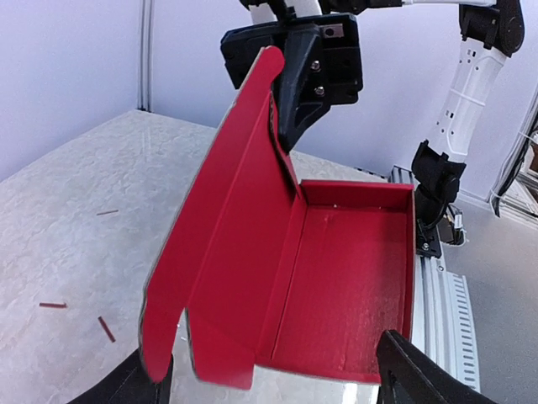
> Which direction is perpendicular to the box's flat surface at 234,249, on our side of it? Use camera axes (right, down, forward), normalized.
x=0.93, y=0.03, z=-0.37
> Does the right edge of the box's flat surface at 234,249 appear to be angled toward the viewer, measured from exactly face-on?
no
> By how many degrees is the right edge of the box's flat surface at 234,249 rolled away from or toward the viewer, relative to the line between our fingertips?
68° away
